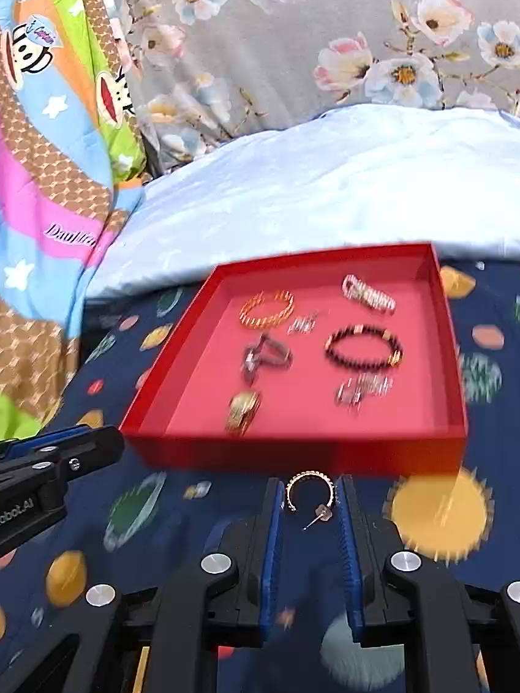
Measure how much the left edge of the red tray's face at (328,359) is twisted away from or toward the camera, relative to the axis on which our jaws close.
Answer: Away from the camera by 12 deg
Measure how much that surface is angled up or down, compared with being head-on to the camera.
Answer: Up by 46 deg
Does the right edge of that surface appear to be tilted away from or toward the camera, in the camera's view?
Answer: Toward the camera
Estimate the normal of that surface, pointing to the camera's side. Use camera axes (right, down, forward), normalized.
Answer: (-0.29, -0.73, -0.61)
